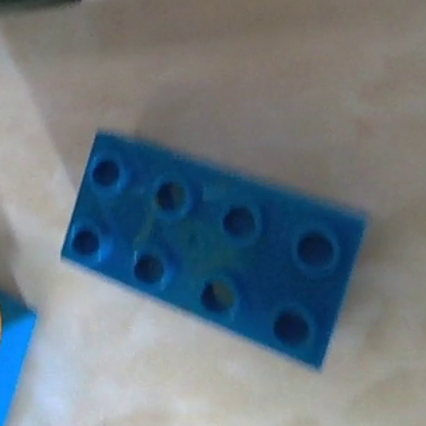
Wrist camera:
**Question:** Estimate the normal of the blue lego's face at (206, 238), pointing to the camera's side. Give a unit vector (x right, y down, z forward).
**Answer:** (-0.33, 0.10, -0.94)

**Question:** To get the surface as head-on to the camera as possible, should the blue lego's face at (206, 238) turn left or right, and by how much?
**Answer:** Turn it 20° right.

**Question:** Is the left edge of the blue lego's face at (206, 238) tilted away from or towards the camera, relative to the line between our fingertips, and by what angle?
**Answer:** 18° away.

